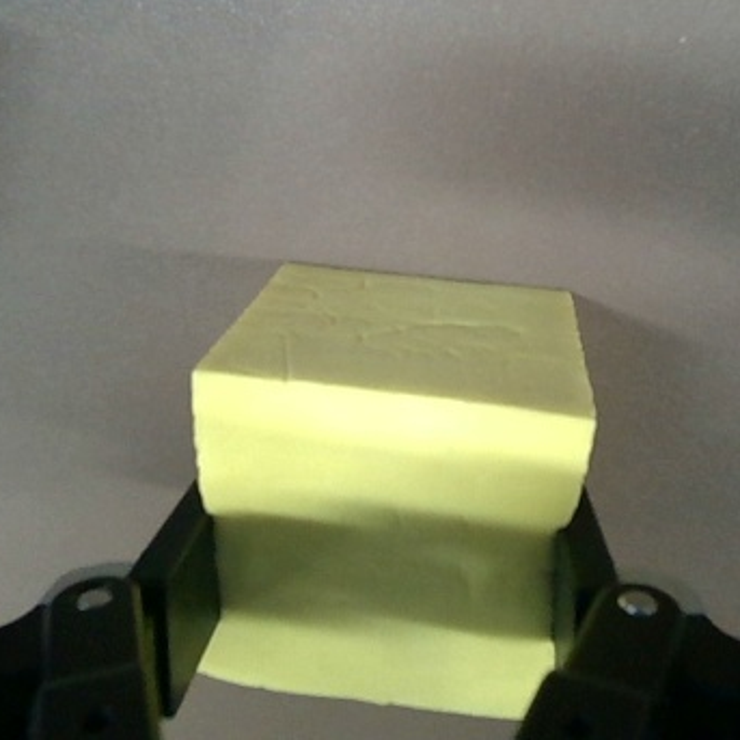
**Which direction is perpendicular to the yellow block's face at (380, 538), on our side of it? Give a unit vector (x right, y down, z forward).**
[-0.14, 0.41, -0.90]

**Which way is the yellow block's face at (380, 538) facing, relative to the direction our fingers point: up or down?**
down

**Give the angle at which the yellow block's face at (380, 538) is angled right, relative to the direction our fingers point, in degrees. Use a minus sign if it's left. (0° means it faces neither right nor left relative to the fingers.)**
-4

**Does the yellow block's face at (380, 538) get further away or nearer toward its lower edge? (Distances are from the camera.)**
further away

